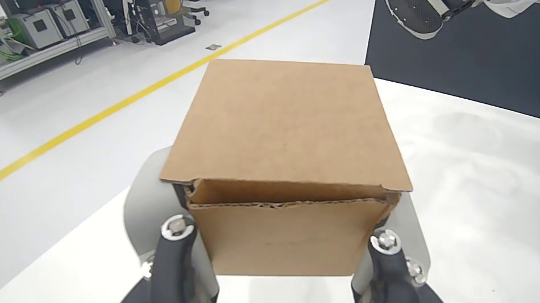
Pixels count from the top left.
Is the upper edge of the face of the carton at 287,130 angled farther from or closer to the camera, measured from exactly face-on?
Farther

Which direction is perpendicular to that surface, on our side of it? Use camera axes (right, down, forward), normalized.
[0.00, -0.69, -0.72]

